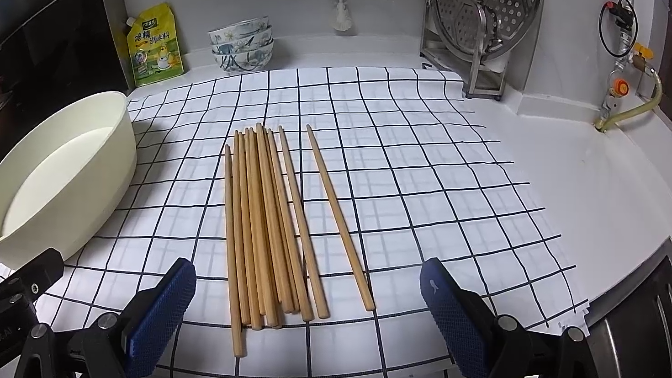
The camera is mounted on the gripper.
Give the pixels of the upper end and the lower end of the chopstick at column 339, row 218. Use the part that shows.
column 306, row 125 and column 370, row 311
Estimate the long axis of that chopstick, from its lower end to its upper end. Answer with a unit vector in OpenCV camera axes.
x=-0.25, y=-0.68, z=0.69
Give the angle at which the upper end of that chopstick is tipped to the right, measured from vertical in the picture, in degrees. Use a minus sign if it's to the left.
-19
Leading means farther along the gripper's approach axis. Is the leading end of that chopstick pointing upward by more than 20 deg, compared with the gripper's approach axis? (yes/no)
yes
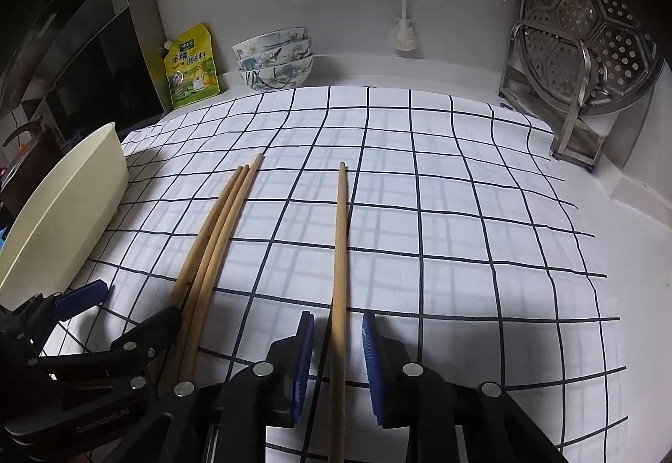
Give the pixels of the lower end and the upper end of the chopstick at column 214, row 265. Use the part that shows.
column 183, row 381 and column 261, row 153
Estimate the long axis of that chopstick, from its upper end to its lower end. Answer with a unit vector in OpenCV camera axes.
x=-0.06, y=0.76, z=-0.64
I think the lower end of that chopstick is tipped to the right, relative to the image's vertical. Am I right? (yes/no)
no
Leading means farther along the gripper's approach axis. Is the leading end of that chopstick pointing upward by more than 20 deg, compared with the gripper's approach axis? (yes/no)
yes
